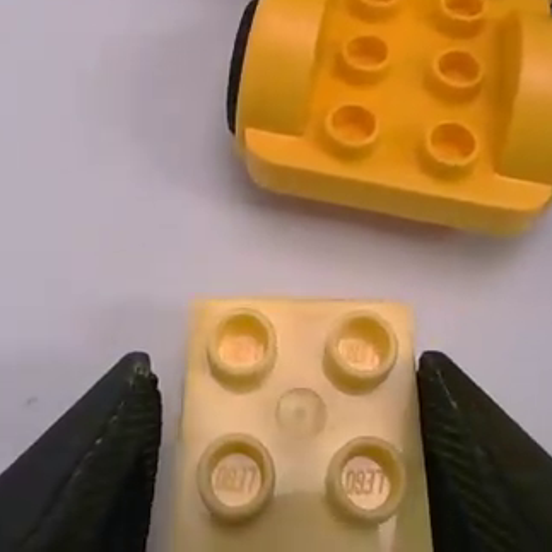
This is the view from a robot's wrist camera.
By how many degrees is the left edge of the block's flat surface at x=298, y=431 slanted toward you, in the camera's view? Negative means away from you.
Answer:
2
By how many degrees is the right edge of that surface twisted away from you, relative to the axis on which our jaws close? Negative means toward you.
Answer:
1
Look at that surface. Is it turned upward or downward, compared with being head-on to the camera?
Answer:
Up
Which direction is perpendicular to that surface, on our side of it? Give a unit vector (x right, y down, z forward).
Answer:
[0.01, -0.36, -0.93]
